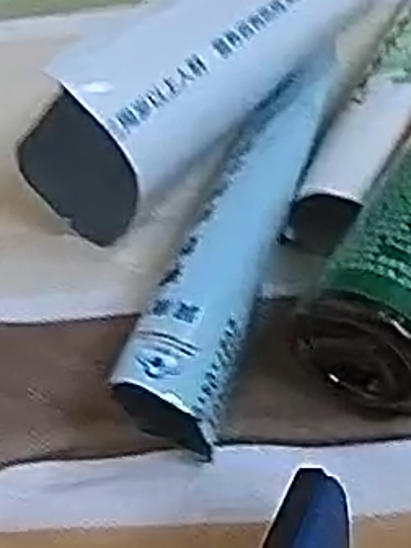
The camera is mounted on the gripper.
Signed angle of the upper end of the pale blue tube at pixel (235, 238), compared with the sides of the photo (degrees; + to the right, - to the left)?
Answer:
23
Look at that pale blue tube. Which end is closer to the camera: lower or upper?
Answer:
lower
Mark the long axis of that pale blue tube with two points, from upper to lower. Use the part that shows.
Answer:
(325, 41) and (153, 438)
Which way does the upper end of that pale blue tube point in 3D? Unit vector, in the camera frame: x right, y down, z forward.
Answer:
(0.31, -0.70, 0.64)
